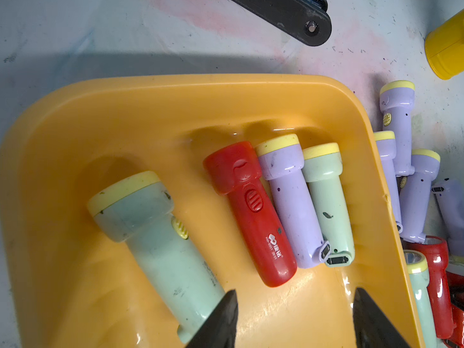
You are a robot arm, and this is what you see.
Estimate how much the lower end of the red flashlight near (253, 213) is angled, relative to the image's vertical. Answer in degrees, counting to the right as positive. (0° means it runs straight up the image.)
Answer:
25
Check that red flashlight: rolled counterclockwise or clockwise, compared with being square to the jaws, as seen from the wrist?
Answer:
Counterclockwise
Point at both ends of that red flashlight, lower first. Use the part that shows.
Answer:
(285, 282) and (223, 148)
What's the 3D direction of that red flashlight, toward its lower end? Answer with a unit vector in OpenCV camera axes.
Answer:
x=0.43, y=0.90, z=-0.05
